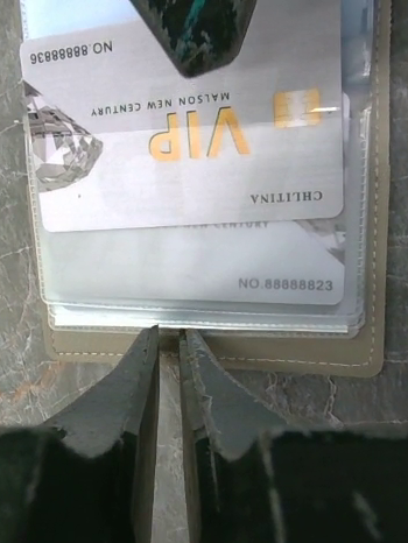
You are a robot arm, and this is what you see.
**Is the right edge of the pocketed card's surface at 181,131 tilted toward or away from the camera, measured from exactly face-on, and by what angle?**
15 degrees toward the camera

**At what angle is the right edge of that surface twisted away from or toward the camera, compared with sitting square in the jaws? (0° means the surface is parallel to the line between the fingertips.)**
15 degrees toward the camera

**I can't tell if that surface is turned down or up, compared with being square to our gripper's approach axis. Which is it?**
up

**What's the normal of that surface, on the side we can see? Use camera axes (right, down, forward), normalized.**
x=-0.21, y=0.15, z=-0.97

